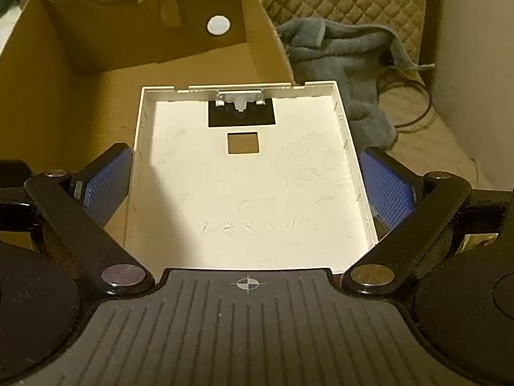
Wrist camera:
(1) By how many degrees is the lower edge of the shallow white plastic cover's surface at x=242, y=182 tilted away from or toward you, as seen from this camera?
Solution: toward me by 31°
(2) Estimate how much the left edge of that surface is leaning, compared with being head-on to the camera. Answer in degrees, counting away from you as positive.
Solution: 0
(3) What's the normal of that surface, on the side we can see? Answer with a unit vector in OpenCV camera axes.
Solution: [0.02, -0.50, -0.87]
